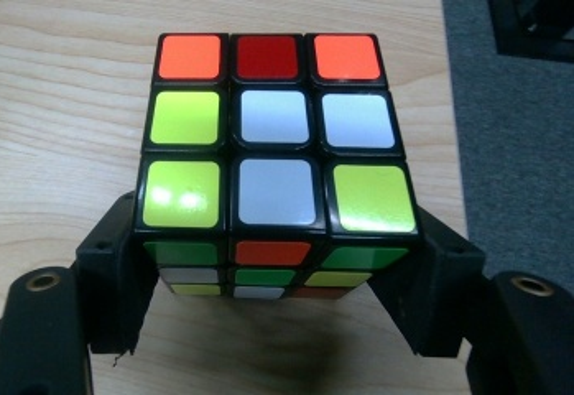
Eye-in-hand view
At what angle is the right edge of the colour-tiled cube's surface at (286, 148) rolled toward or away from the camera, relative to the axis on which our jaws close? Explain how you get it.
Normal (right, down, forward): x=0.17, y=-0.34, z=-0.93
Line between the fingertips: x=0.98, y=0.01, z=0.18
Result: 0°.
